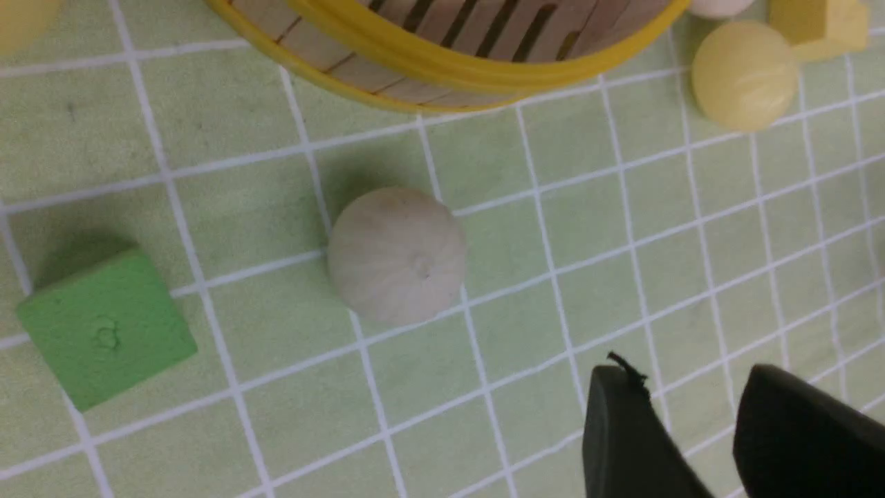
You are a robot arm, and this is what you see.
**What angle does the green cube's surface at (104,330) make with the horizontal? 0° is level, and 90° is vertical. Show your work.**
Normal (right, down, forward): (0.41, 0.02, -0.91)
Up: (0.44, 0.04, -0.90)
Result: 2°

